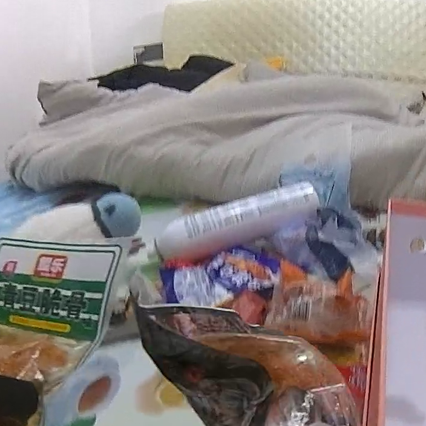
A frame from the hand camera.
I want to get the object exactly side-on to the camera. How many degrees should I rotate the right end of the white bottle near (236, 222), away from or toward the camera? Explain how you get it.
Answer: Ends: right (317, 195); left (157, 253)
Axis, left to right (right, down, forward): [0.94, -0.33, 0.10]
Result: turn it 8 degrees toward the camera
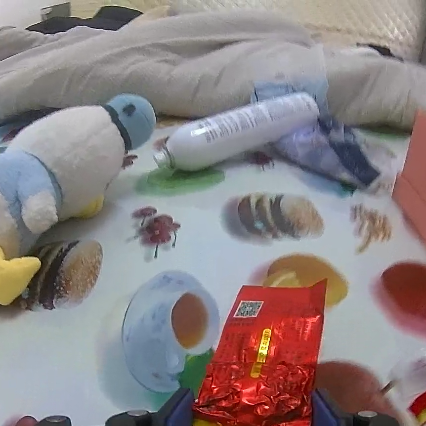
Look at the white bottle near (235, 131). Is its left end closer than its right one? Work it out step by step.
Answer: Ends: left (156, 164); right (316, 104)
Axis, right to left (right, down, forward): [-0.85, 0.43, -0.30]
Result: yes
